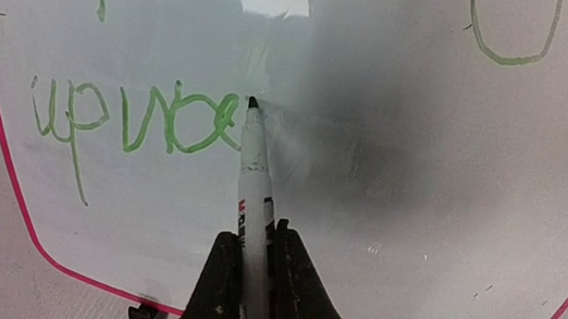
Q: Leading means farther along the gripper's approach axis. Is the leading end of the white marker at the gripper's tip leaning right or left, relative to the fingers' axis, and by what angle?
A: 0 deg
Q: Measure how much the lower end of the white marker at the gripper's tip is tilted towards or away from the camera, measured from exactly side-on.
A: Towards by 43 deg
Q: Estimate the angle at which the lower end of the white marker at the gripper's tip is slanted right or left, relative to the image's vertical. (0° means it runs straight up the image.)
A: 0 deg
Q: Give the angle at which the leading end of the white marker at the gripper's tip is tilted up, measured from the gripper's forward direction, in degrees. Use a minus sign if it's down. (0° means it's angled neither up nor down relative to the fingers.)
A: 2
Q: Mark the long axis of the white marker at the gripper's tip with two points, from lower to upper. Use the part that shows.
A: x=255, y=318 and x=254, y=97
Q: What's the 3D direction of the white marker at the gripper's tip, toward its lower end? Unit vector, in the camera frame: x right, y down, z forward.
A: (0.06, 0.70, -0.71)
